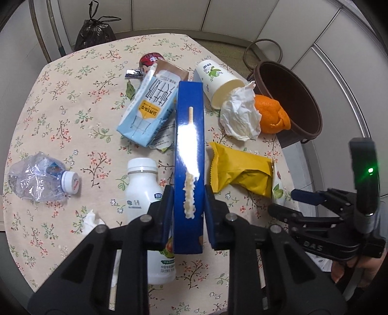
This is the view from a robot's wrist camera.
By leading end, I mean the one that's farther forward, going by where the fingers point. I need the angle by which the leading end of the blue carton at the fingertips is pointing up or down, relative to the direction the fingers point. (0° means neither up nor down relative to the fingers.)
Up by 60°.
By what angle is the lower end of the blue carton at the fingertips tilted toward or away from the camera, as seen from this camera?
Toward by 12°.
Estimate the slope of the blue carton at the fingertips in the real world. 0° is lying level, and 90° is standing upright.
4°.
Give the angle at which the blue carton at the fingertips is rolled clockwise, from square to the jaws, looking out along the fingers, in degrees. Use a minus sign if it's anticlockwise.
1
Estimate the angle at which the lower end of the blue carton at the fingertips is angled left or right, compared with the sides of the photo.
Left by 1°.
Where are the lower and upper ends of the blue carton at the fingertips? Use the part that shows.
(187, 254) and (191, 81)
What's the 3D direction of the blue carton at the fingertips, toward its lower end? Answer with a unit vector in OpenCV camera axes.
x=-0.01, y=0.98, z=-0.22
